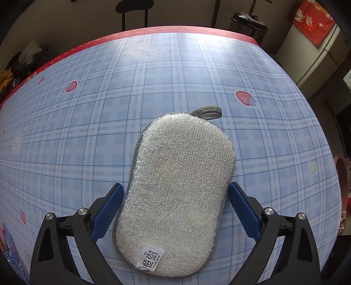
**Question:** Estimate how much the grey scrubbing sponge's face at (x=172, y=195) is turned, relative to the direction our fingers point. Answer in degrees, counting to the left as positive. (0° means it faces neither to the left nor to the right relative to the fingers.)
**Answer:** -1

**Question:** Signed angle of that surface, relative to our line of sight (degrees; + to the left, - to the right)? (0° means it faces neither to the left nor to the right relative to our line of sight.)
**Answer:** 0

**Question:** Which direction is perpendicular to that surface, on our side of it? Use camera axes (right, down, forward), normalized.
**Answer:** [0.03, -0.36, -0.93]

